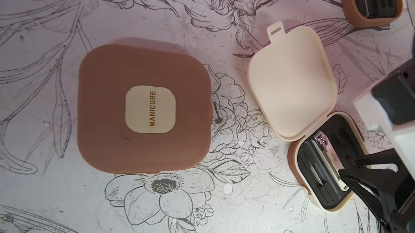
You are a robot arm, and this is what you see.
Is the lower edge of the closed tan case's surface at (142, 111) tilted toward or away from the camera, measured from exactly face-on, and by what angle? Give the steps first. Normal (right, down, forward): (0.05, -0.12, -0.99)
Result: toward by 8°
